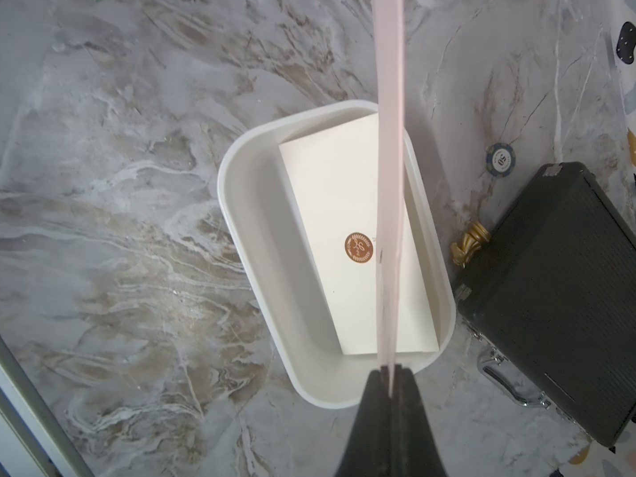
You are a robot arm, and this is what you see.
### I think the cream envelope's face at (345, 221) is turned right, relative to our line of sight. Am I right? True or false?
False.

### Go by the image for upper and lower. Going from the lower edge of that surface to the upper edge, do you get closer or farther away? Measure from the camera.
Closer.

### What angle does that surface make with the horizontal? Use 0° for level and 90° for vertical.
32 degrees.

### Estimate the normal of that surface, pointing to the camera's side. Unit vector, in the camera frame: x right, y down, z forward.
x=-0.46, y=0.33, z=-0.82

